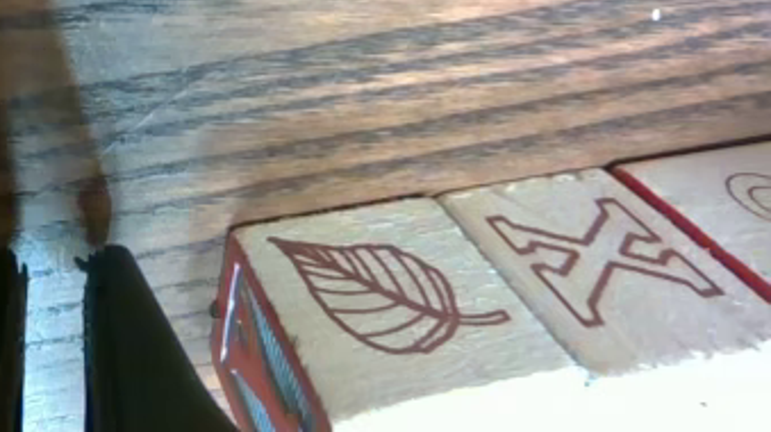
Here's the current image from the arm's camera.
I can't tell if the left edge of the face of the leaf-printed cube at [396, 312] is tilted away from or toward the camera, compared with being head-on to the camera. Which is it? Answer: toward
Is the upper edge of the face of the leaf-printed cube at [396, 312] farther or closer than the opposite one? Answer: farther
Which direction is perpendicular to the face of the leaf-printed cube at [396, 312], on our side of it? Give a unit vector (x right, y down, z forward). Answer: [0.20, -0.72, -0.66]
